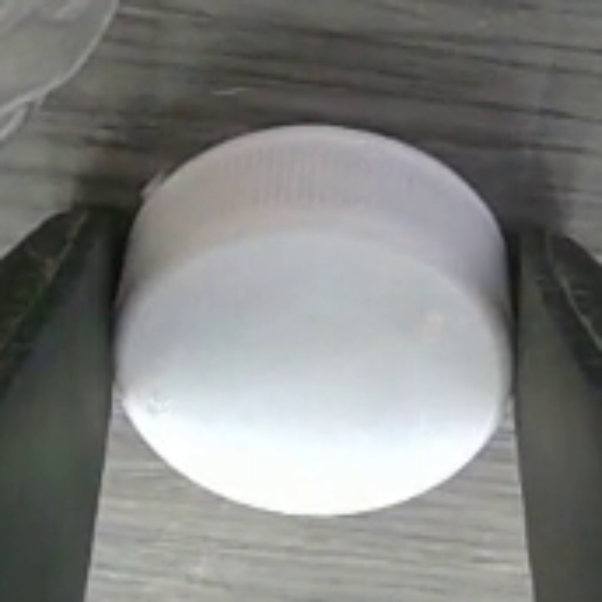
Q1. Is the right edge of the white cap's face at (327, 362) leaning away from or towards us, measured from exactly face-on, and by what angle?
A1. 2° towards.

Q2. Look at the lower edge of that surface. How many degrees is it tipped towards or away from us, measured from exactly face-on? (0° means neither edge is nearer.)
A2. 34° away.

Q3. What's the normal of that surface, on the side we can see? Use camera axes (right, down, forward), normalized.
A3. (-0.04, 0.53, -0.85)

